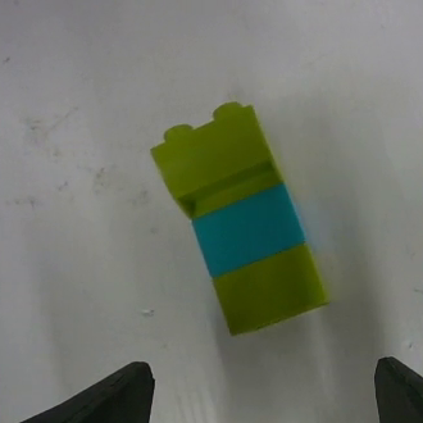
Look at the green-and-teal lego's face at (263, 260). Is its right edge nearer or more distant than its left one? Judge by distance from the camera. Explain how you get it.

Normal (right, down, forward): (-0.28, -0.14, -0.95)
Result: Nearer

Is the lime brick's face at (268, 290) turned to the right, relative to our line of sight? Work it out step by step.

Normal (right, down, forward): (-0.29, -0.16, -0.95)
Result: No

